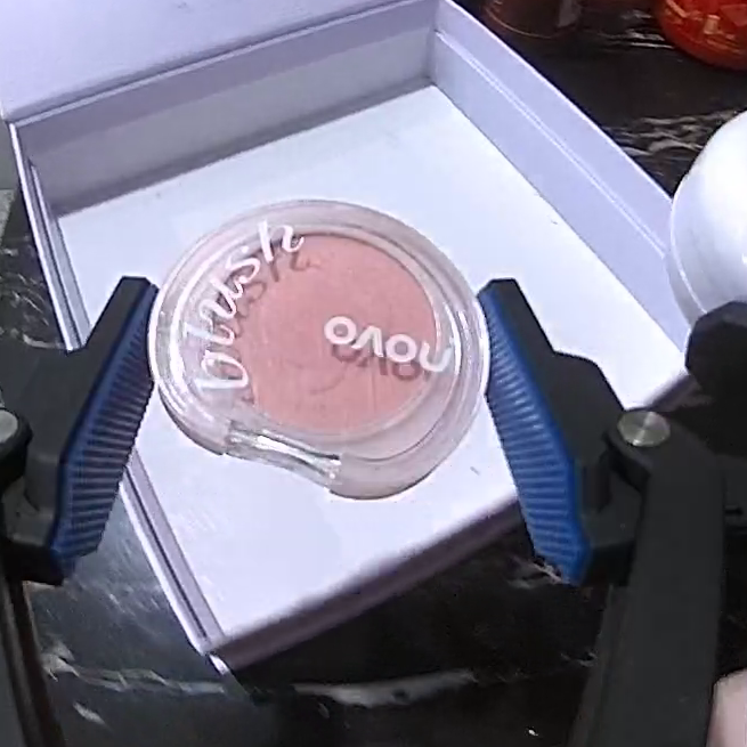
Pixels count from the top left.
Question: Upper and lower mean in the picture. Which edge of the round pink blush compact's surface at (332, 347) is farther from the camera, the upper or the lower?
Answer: The upper edge

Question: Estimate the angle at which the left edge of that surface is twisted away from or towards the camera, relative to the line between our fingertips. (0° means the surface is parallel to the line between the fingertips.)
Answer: Towards the camera by 9°

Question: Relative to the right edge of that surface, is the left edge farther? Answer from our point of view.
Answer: No

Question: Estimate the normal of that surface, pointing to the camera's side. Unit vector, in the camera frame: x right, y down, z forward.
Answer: (0.24, -0.31, -0.92)

